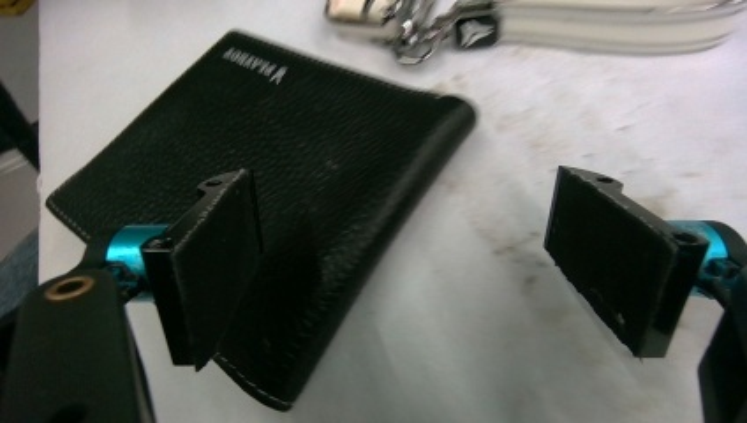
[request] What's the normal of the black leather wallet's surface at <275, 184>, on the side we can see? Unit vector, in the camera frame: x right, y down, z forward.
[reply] (-0.22, -0.47, -0.86)
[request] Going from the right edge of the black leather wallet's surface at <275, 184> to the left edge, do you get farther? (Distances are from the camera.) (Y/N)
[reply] Y
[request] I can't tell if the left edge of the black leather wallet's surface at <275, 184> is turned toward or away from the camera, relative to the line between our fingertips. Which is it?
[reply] Away from the camera.
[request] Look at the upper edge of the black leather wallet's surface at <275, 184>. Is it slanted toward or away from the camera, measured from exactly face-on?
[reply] Away from the camera.
